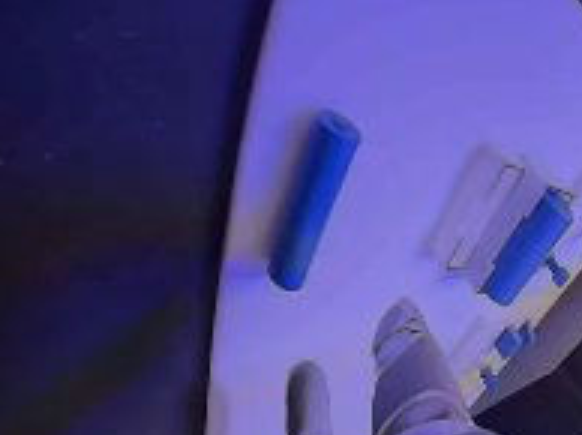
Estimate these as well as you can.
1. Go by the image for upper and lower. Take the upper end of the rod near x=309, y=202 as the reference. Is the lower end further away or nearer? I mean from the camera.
further away
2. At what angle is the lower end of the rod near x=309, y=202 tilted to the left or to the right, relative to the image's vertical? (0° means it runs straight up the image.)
left by 20 degrees
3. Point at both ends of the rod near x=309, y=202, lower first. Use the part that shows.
x=280, y=288 and x=342, y=117
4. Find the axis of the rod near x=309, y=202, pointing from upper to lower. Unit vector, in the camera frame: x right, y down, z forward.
(-0.33, 0.82, 0.48)
